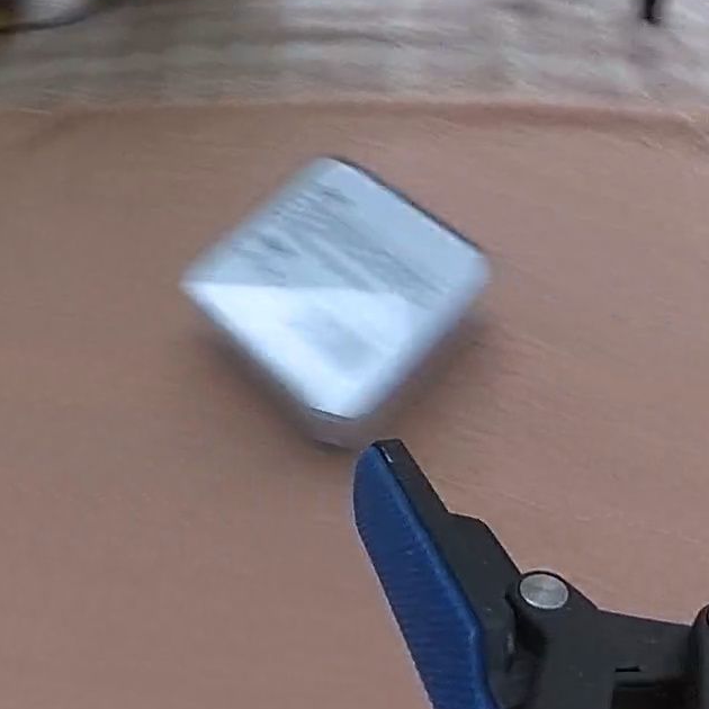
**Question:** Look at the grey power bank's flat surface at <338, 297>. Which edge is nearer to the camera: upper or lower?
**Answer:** The lower edge

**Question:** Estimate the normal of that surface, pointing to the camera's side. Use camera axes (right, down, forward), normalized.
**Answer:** [-0.04, -0.42, -0.91]

